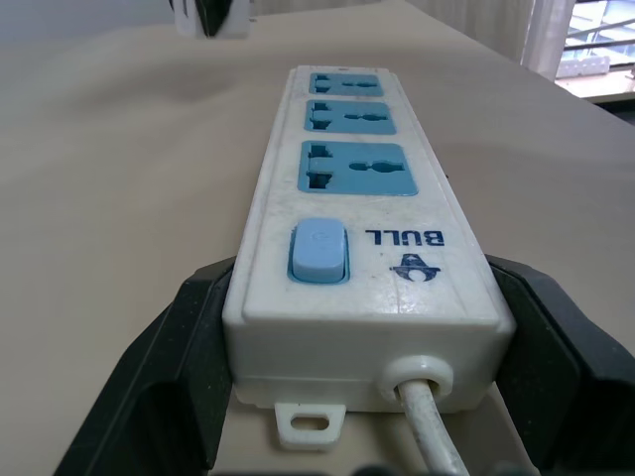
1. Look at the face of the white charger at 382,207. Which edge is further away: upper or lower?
Upper.
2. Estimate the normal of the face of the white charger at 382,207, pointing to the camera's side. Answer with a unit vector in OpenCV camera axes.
(0.01, -0.79, -0.61)
